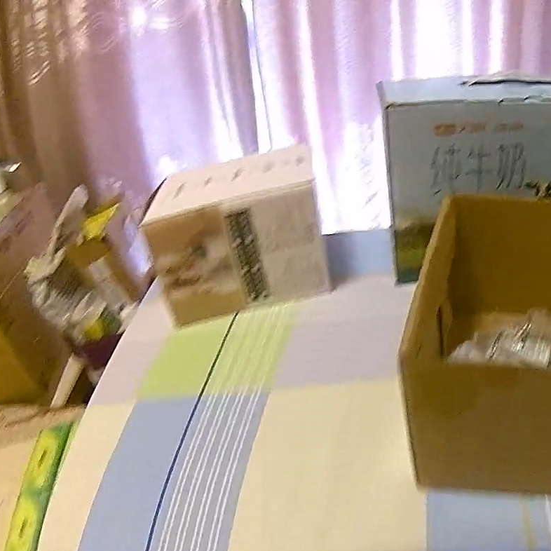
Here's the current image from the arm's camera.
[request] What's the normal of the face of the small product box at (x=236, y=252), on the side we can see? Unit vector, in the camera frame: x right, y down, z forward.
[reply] [0.00, 0.52, -0.86]
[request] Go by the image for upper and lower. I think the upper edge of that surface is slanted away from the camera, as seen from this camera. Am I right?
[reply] Nope.
